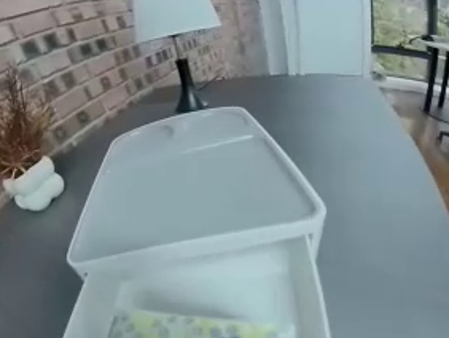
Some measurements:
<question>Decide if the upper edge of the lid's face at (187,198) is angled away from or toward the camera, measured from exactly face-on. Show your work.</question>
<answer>Normal (right, down, forward): [-0.11, -0.84, -0.52]
Result: Away</answer>
